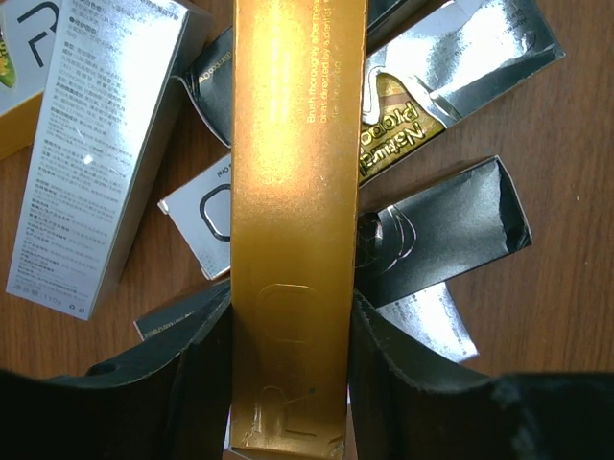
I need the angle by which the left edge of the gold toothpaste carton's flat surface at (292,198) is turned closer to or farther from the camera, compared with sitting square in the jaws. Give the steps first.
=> Normal (right, down, forward): (-0.11, 0.13, -0.98)
Line between the fingertips: (1.00, 0.00, 0.00)
Result: farther from the camera by 6°
